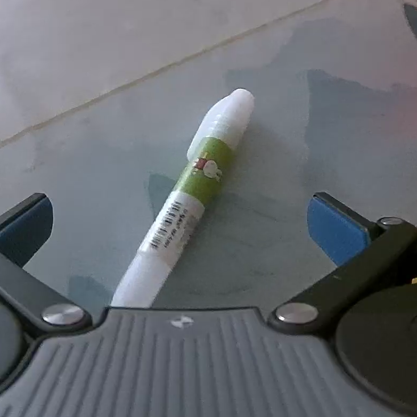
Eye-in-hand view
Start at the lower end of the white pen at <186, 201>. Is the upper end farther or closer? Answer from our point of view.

farther

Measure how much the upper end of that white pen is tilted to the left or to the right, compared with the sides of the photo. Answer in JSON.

{"direction": "right", "degrees": 27}

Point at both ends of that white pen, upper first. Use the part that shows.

<241, 87> and <128, 313>

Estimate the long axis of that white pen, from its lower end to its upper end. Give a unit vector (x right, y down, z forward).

[0.38, -0.83, 0.41]

